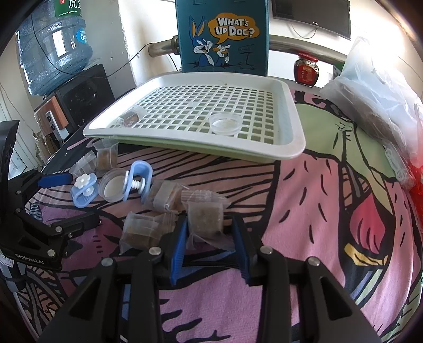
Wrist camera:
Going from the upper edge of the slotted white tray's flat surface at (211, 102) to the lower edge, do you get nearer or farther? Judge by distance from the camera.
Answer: nearer
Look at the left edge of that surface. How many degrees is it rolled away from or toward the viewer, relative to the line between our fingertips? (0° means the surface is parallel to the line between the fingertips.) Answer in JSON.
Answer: {"direction": "away", "degrees": 5}
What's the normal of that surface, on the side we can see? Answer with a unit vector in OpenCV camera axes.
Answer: [-0.07, -0.67, -0.74]
